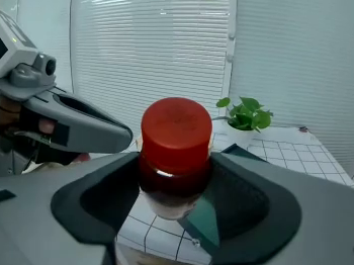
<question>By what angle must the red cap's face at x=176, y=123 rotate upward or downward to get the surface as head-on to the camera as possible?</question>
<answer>turn it down by 27 degrees</answer>
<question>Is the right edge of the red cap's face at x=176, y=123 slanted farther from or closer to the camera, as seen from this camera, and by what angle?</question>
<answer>farther by 3 degrees</answer>
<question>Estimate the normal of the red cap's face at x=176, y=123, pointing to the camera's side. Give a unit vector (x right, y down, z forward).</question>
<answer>[0.05, -0.41, -0.91]</answer>
